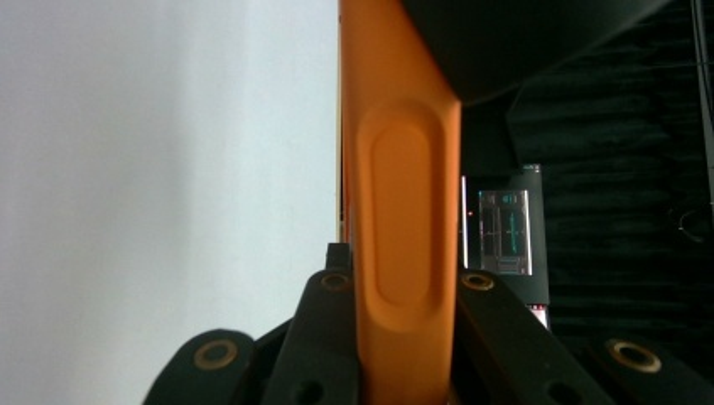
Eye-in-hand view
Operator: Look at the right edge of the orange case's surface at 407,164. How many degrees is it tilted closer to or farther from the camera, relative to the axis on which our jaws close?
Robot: 3° closer
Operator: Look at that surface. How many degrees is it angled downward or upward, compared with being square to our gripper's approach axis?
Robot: 1° down
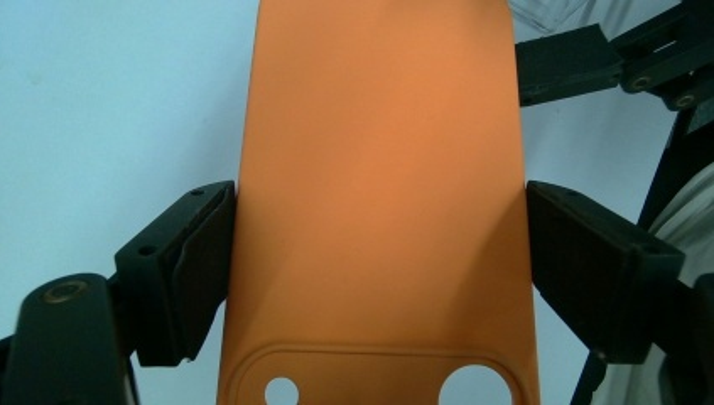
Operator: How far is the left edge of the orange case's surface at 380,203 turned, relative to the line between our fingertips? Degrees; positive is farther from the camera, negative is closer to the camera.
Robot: 0
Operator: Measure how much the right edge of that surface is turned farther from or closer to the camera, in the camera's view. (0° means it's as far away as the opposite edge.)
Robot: 4° farther
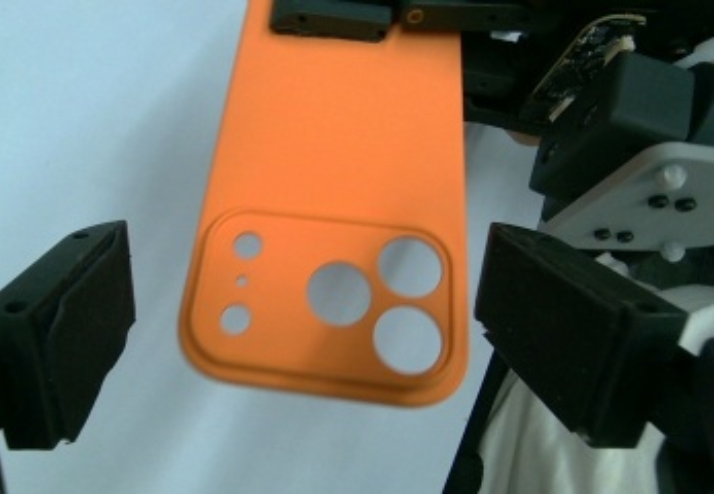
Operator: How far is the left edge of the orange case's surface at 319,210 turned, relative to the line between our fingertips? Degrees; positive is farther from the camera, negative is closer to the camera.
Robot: 1
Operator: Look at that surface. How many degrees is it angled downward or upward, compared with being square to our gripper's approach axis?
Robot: 39° up
